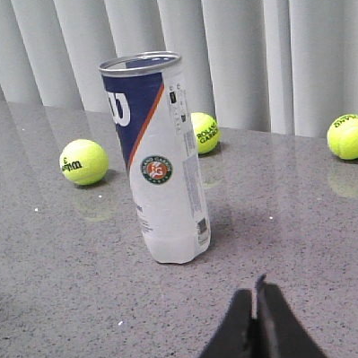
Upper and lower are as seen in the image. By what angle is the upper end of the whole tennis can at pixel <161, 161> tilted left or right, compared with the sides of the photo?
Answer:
13° left.
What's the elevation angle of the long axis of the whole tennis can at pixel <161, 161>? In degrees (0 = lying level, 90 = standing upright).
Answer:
86°.
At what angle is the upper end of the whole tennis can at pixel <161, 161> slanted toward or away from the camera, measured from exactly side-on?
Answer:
28° toward.
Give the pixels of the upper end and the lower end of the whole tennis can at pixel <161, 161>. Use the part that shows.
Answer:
<137, 53> and <183, 262>
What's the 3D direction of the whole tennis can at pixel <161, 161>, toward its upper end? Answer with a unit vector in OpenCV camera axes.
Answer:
(-0.17, -0.86, -0.49)
